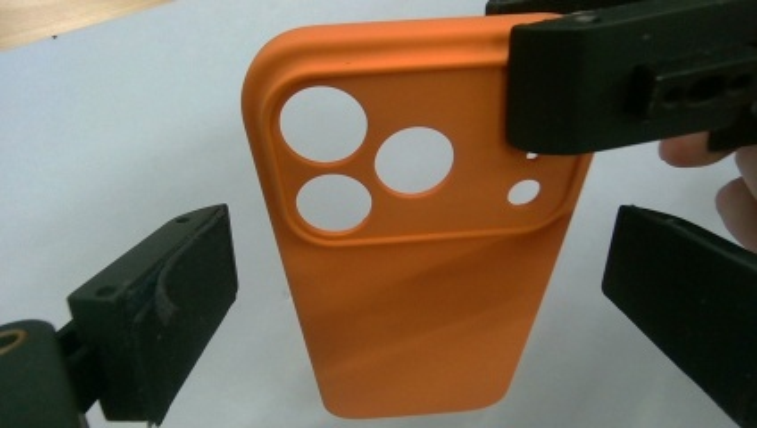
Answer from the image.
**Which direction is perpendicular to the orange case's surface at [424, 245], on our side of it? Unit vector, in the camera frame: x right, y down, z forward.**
[0.08, 0.64, -0.76]

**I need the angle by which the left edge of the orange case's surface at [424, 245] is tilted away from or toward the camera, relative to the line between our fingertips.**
toward by 4 deg

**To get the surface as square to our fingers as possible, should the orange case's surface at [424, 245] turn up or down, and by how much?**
turn it up by 23 deg

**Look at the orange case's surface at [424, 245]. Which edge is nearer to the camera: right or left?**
left

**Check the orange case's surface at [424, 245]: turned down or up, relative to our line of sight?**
down

